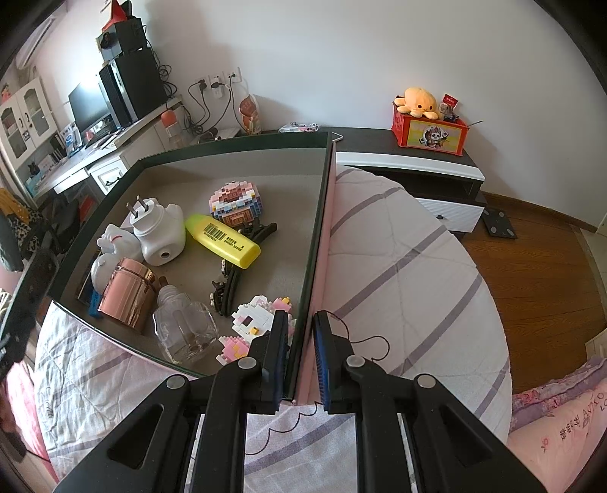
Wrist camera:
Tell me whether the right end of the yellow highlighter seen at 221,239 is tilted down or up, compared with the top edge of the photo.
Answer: Down.
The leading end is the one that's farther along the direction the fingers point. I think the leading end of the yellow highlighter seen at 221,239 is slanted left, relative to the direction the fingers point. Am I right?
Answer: Yes.
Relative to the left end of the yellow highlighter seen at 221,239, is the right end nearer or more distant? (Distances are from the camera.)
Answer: Nearer.
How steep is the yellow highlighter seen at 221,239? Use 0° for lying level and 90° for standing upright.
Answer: 3 deg.
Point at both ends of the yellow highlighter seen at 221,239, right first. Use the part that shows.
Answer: 255,262 and 187,217
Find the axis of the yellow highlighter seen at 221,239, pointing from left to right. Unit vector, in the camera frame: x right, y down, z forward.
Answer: (0.77, 0.39, -0.50)
